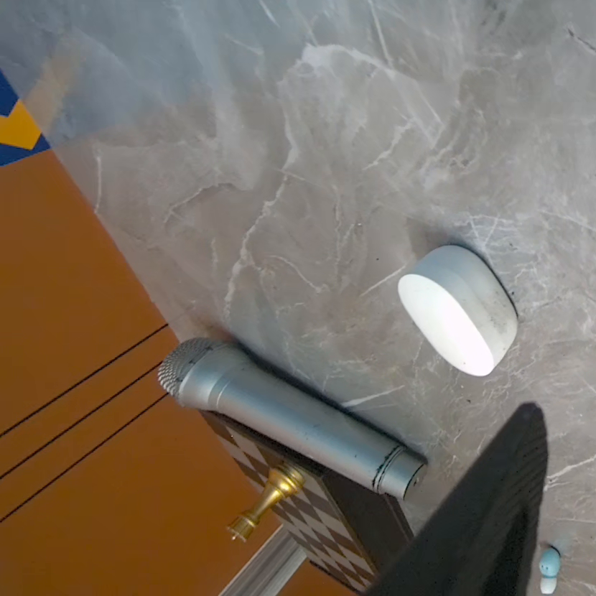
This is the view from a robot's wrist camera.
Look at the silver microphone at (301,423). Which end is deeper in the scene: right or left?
left

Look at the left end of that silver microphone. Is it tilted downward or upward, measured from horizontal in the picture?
up

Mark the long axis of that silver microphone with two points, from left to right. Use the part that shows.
(169,354) and (416,484)

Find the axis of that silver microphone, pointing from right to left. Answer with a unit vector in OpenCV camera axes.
x=-0.68, y=-0.42, z=0.60

